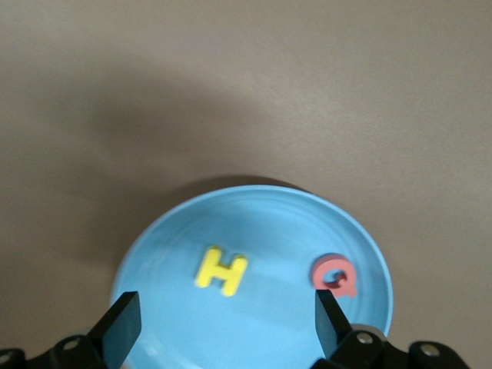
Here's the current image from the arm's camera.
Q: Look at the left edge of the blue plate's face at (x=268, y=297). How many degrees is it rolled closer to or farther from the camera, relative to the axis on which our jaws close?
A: Closer by 3°
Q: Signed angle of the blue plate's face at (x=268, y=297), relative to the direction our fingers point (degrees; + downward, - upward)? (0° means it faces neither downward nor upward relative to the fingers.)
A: 7
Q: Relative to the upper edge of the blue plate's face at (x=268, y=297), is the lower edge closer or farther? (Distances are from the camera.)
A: Farther
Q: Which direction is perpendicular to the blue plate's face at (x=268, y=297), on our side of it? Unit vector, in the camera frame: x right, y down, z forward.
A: (0.06, 0.24, -0.97)
